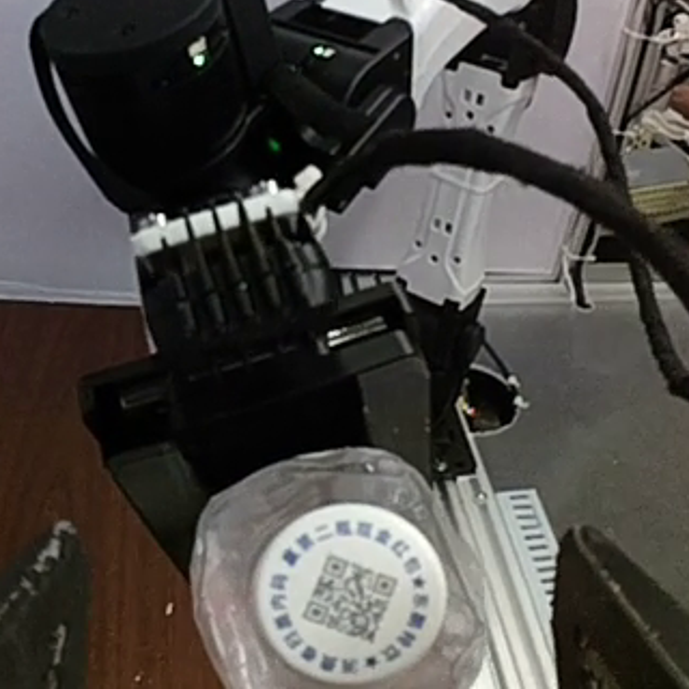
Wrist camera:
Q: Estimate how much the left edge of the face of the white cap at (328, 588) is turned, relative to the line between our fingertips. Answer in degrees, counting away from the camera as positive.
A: -3
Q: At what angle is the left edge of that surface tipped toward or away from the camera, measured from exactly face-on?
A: 4 degrees toward the camera
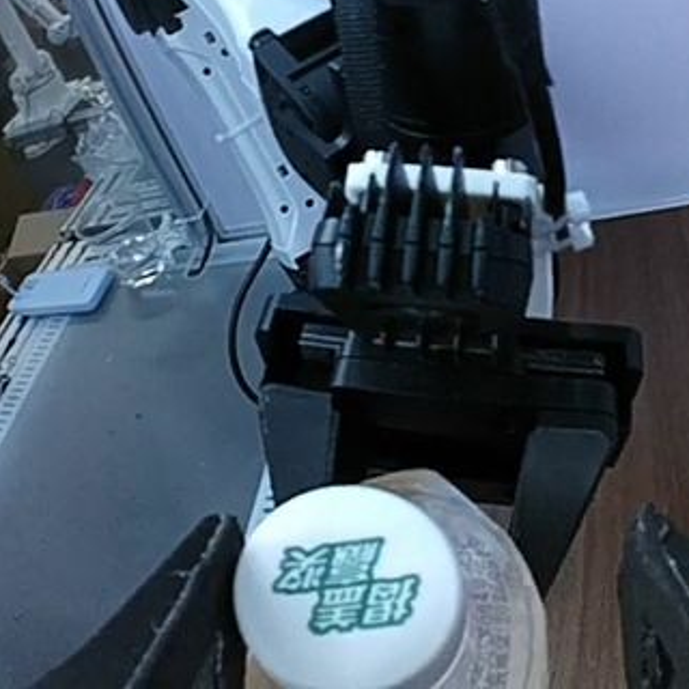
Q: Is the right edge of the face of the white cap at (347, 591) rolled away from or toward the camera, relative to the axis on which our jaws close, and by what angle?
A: 5 degrees toward the camera
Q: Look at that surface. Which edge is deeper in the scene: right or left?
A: the left edge
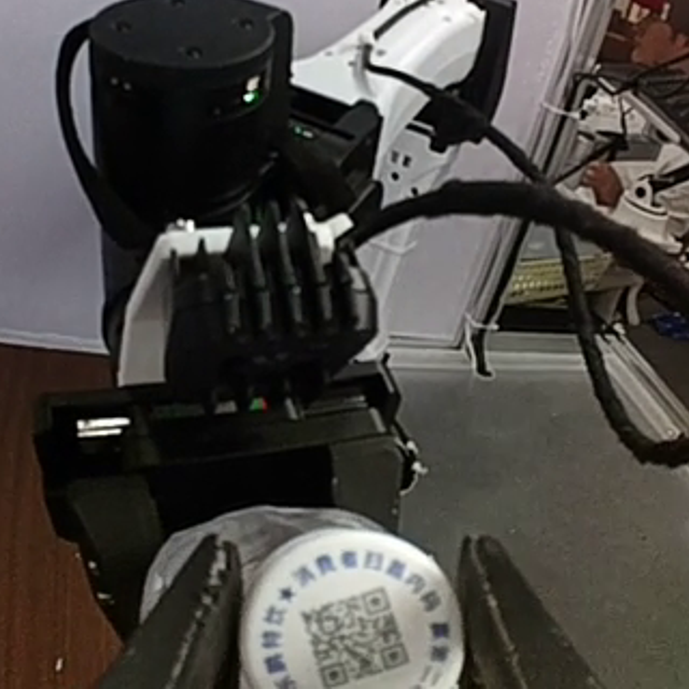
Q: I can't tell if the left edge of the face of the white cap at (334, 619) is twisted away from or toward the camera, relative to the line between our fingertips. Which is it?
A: toward the camera
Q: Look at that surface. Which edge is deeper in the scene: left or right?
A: the right edge
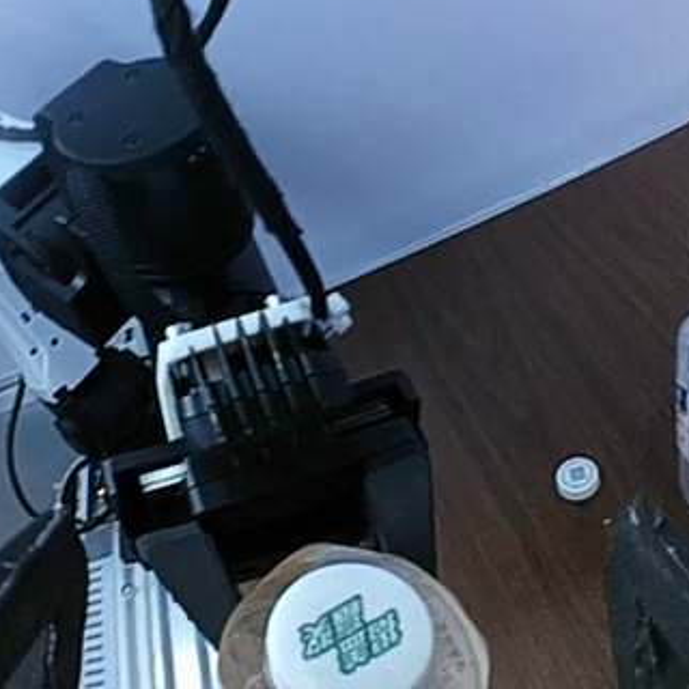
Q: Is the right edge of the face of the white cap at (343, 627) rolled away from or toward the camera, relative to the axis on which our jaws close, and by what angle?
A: 1 degree away from the camera
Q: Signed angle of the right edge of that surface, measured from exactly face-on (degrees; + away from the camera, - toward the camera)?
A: 0
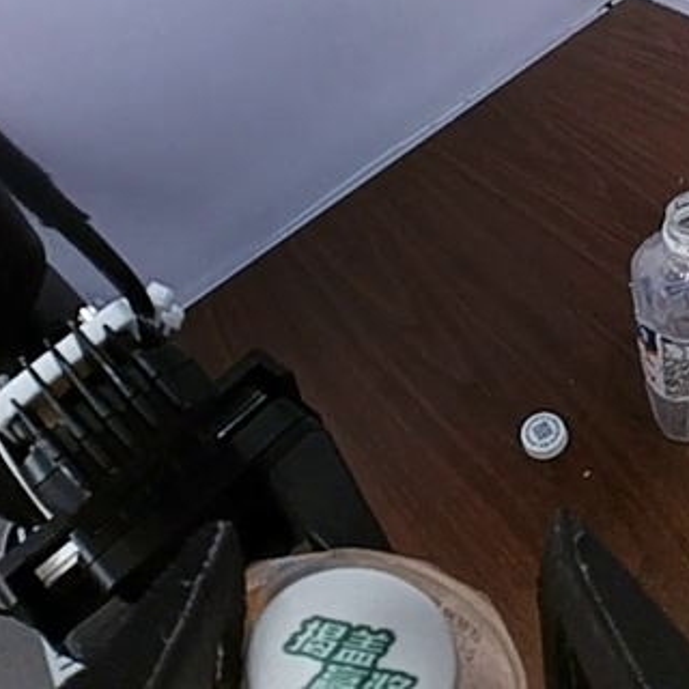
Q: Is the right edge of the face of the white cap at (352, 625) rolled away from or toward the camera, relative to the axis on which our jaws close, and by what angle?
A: 5 degrees away from the camera
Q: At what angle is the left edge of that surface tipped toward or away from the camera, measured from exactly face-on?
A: 1 degree toward the camera
